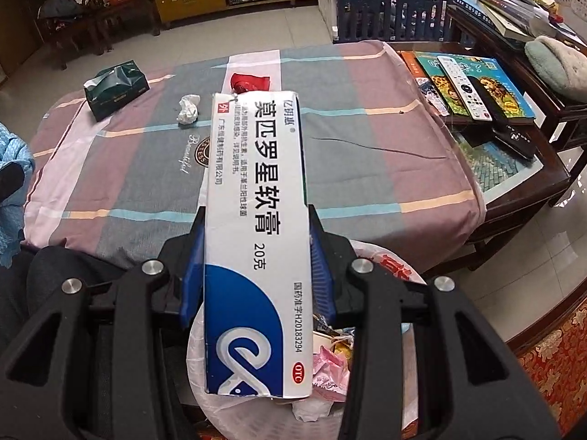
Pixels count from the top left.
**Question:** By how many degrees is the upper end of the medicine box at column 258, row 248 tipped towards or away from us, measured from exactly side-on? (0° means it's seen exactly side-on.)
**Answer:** 7 deg away

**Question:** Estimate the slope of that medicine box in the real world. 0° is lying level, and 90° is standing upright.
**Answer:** 18 deg

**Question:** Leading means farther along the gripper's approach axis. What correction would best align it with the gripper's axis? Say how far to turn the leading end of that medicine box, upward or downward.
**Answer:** turn it 48 deg down

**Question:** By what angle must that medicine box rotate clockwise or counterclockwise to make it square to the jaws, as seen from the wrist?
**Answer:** 0 deg

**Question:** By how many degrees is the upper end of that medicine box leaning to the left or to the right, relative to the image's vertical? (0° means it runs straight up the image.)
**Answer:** 0 deg

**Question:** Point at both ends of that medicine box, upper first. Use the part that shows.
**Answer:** column 258, row 91 and column 259, row 400

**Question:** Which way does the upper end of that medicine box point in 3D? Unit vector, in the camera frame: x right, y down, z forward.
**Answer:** (-0.04, -0.98, 0.19)

